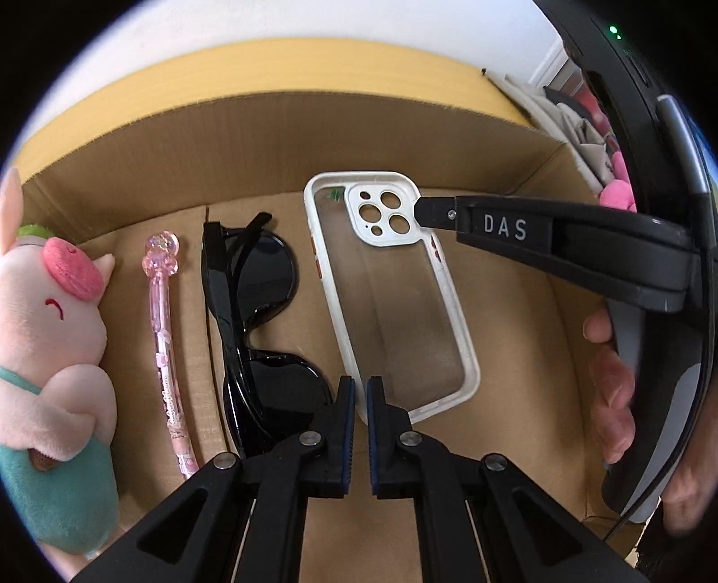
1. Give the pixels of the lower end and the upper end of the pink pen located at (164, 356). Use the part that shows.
(192, 478) and (162, 231)
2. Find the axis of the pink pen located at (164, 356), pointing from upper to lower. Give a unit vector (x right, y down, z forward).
(0.22, 0.95, -0.24)
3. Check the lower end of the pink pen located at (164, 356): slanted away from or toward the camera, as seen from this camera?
Toward the camera
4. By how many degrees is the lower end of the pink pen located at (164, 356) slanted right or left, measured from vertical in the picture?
7° right
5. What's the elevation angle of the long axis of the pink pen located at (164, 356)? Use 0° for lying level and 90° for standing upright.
4°
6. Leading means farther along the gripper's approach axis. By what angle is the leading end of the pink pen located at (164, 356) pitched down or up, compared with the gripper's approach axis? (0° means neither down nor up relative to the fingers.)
64° up
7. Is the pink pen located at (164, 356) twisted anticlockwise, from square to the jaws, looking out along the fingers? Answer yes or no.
Yes
